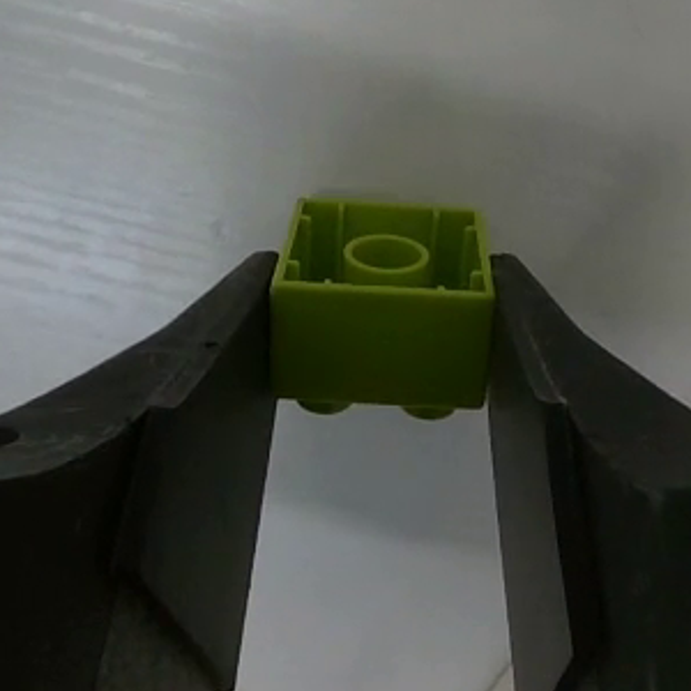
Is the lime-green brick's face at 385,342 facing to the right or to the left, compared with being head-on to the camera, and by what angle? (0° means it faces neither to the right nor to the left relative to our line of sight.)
3 degrees to the left.
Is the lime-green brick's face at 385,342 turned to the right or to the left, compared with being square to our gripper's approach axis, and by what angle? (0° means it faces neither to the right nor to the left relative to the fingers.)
0 degrees.
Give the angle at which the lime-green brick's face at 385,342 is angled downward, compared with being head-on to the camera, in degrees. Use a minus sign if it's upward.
31
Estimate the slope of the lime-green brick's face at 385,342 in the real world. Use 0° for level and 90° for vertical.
5 degrees.
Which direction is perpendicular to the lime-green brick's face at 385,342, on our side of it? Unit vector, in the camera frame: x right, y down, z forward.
(-0.09, 0.52, -0.85)
